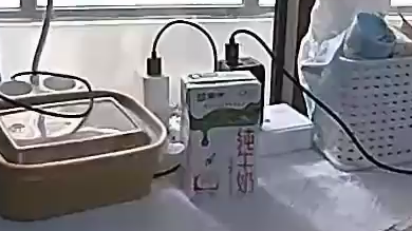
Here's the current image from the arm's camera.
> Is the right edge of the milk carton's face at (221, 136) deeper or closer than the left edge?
Deeper
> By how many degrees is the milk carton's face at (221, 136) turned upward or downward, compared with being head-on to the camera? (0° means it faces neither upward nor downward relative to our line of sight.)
Downward by 22°
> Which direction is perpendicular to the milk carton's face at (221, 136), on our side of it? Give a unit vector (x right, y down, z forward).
(0.21, 0.33, -0.92)
